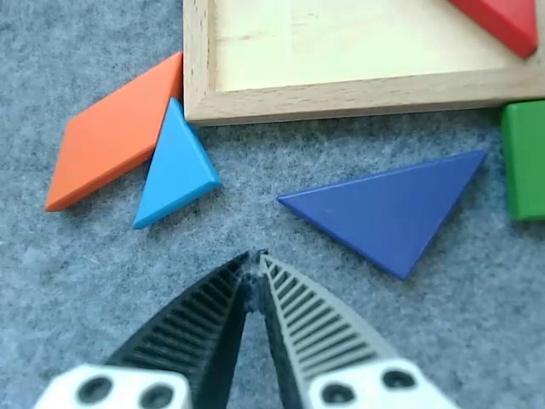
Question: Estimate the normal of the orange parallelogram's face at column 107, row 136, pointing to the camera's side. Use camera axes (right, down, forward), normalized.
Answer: x=-0.18, y=-0.07, z=-0.98

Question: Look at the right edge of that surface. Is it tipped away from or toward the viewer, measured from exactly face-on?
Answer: toward the viewer

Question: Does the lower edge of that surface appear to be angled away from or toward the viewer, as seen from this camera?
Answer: toward the viewer

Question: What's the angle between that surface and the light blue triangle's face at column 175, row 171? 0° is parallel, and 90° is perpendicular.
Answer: 1°

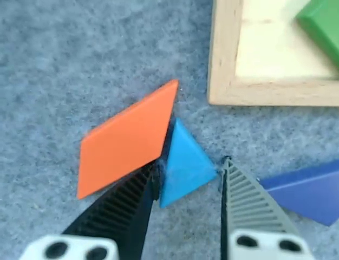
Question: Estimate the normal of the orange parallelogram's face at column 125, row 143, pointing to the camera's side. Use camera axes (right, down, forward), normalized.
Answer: x=-0.04, y=0.40, z=-0.92

